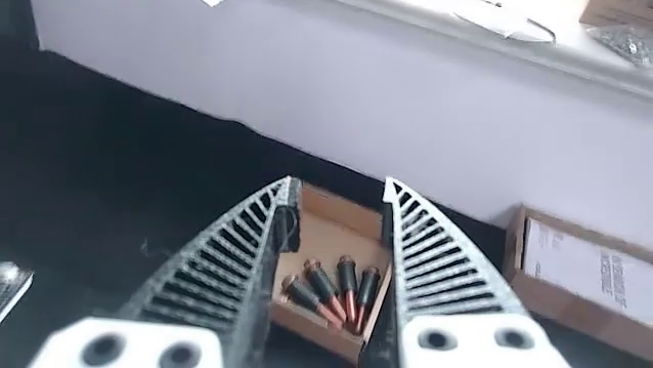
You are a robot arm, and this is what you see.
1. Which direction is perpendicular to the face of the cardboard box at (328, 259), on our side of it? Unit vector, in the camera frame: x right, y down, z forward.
[0.13, -0.75, -0.65]
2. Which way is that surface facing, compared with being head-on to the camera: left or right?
right
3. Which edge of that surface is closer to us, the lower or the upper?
lower
